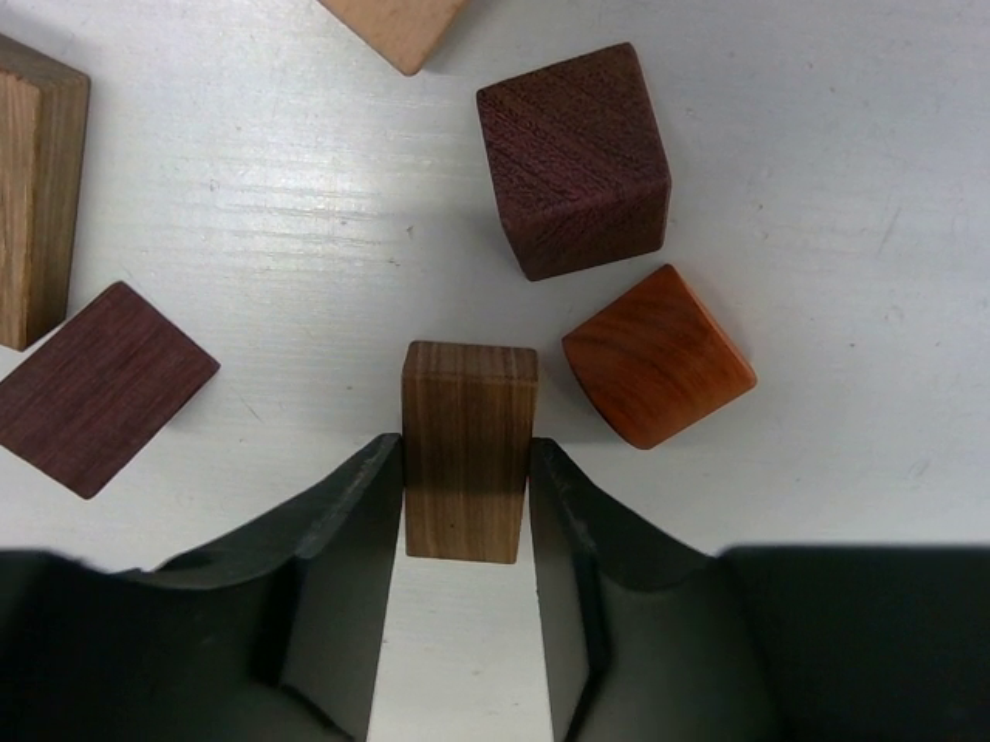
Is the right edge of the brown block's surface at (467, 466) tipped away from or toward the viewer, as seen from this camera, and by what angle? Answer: toward the viewer by 7°
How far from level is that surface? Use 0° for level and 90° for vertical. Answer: 3°
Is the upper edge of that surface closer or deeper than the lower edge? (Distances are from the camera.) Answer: closer
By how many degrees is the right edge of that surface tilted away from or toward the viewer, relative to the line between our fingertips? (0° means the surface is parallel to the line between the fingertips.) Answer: toward the viewer by 4°
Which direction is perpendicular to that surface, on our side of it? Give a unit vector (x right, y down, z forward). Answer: x=-0.06, y=0.51, z=-0.86
